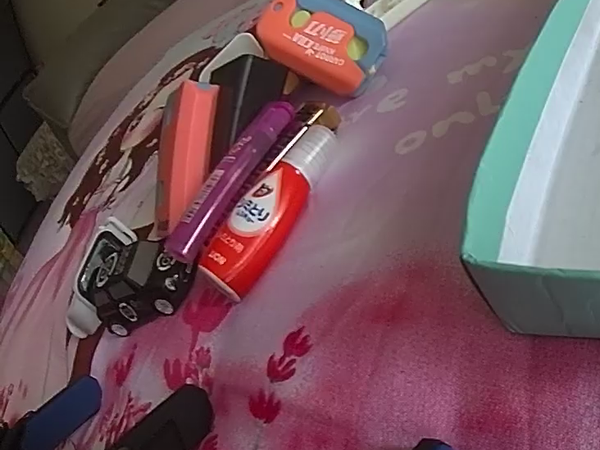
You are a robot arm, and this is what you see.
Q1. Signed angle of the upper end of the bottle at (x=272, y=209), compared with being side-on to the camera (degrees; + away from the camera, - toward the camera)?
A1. 20

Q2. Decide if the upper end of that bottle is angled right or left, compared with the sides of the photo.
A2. Right.

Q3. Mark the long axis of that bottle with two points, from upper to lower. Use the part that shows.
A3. (x=327, y=127) and (x=224, y=295)

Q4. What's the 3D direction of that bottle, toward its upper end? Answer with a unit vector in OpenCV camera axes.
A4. [0.51, -0.79, 0.34]

